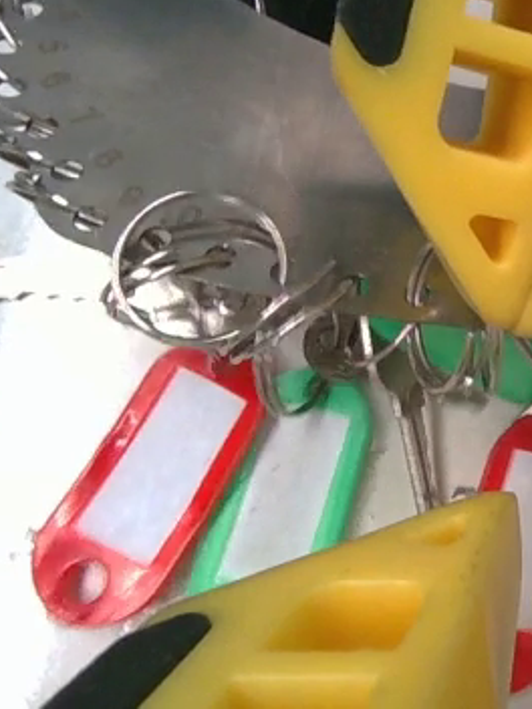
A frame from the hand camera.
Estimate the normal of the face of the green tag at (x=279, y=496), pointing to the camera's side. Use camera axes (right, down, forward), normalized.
x=-0.13, y=-0.13, z=-0.98
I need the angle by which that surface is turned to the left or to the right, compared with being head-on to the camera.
To the left by 7 degrees.
